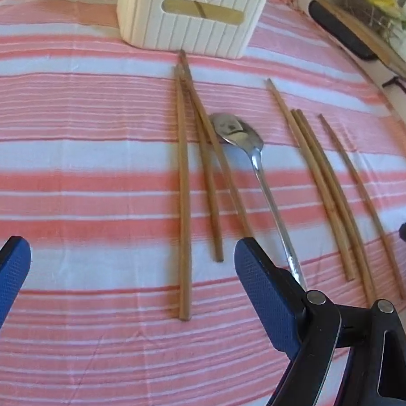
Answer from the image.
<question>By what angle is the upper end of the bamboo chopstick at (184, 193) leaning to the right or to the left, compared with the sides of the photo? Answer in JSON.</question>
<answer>{"direction": "left", "degrees": 2}</answer>
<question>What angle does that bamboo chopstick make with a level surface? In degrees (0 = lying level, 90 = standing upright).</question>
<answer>0 degrees</answer>
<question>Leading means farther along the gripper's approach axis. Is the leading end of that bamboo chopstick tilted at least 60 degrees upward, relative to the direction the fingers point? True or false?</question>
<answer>false</answer>
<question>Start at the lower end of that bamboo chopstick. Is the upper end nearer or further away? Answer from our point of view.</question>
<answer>further away</answer>
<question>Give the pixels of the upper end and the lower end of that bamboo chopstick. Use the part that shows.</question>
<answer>(176, 66) and (184, 320)</answer>
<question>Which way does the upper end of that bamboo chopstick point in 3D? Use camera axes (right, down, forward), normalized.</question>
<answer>[-0.06, -0.88, 0.48]</answer>
